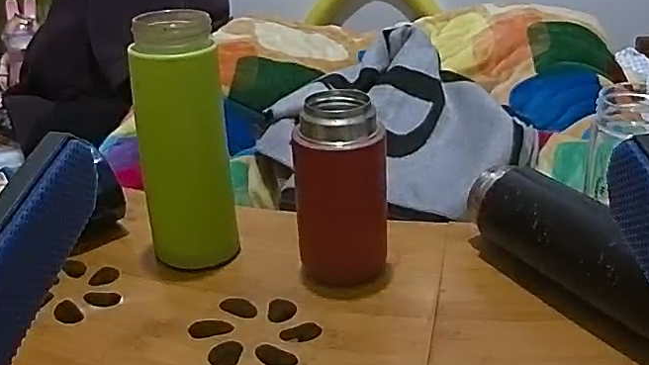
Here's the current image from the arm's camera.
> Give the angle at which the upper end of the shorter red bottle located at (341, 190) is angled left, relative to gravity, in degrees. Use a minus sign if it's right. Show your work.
Ends: upper (338, 88); lower (344, 291)
Axis, lower to upper (right, down, forward): x=-0.03, y=-0.91, z=-0.41
Up: x=-0.03, y=-0.89, z=-0.46
Result: 0
